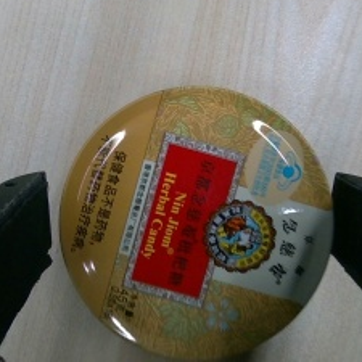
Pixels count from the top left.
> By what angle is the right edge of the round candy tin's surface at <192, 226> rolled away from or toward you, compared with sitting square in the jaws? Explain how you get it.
Normal (right, down, forward): (0.05, 0.05, -1.00)
Line between the fingertips: (1.00, 0.00, 0.07)
Result: 1° toward
